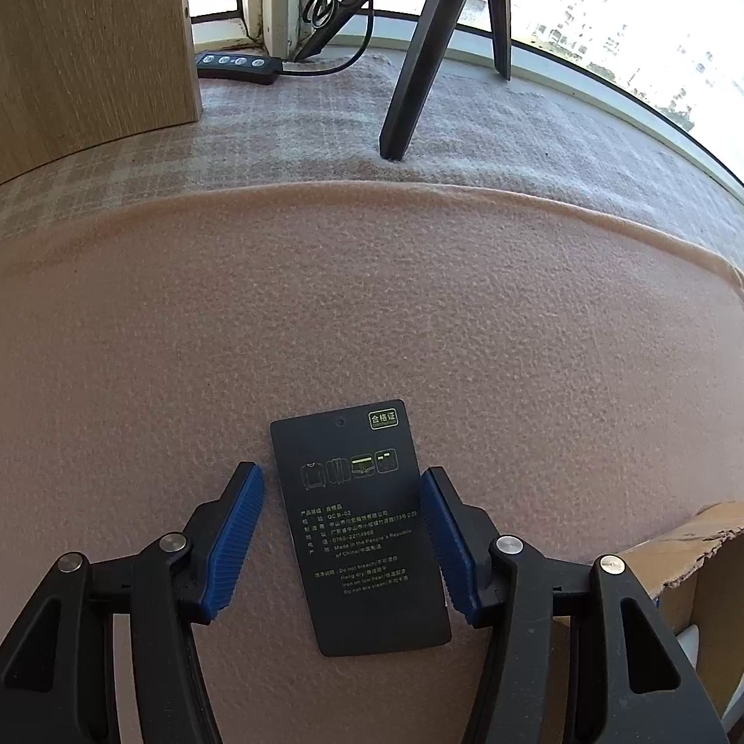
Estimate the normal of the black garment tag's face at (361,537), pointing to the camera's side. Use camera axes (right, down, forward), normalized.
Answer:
[0.16, -0.25, -0.95]
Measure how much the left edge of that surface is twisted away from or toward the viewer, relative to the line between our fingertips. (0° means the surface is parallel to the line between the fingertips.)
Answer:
4° toward
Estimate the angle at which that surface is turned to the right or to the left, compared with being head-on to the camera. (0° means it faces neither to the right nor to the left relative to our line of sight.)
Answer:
8° right
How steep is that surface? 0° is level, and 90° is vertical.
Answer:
1°
